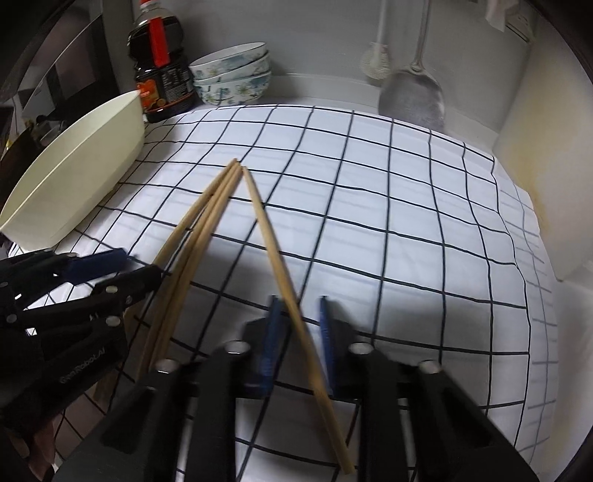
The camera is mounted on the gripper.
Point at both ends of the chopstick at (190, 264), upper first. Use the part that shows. (239, 165) and (157, 368)
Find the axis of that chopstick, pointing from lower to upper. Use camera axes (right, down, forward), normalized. [0.16, -0.81, 0.57]
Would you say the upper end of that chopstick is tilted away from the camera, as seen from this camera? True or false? true
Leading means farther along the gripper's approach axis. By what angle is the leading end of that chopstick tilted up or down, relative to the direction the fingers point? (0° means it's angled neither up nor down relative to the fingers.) 43° up
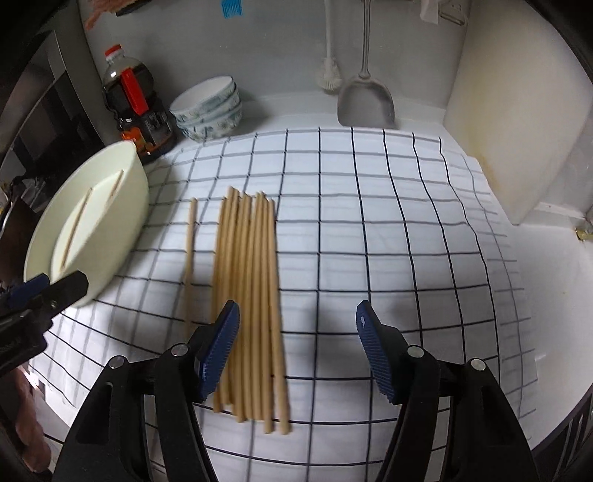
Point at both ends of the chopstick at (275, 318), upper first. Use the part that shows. (270, 200) and (286, 434)
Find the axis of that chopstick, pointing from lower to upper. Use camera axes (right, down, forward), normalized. [-0.09, -0.83, 0.54]
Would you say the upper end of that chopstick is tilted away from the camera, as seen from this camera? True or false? true
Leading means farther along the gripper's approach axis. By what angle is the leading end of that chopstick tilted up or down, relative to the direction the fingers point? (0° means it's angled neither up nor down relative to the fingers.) 45° up
